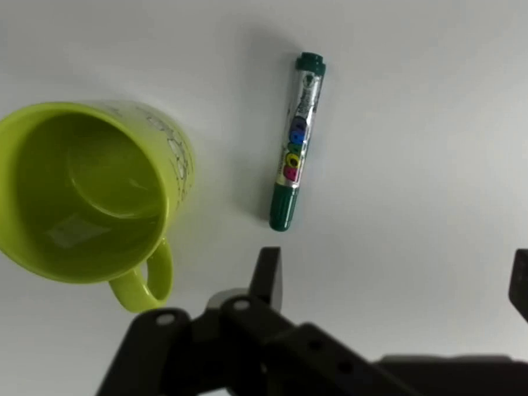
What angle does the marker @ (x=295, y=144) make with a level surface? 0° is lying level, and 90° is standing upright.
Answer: 2 degrees
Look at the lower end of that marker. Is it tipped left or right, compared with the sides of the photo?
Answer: left
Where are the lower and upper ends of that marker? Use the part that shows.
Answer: (x=278, y=231) and (x=314, y=53)
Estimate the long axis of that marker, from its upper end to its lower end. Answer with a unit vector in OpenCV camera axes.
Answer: [-0.18, 0.96, 0.21]
